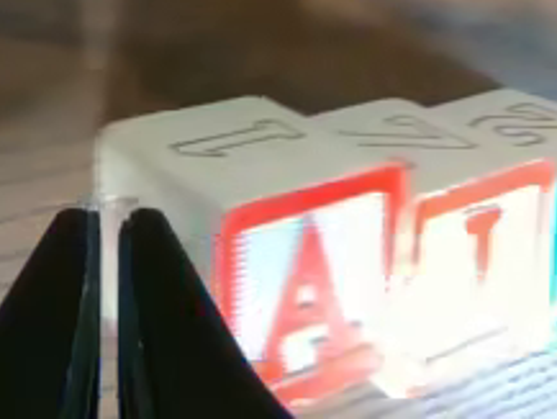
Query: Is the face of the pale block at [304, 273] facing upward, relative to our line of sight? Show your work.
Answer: Normal (right, down, forward): [0.63, 0.35, -0.70]
Result: no
